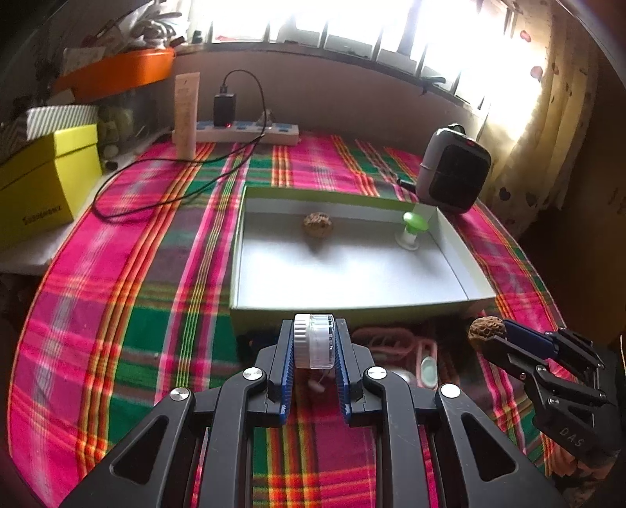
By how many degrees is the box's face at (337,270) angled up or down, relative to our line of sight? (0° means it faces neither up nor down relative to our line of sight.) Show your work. Normal (right, down, forward): (0.18, -0.69, -0.70)
Result: 42° up
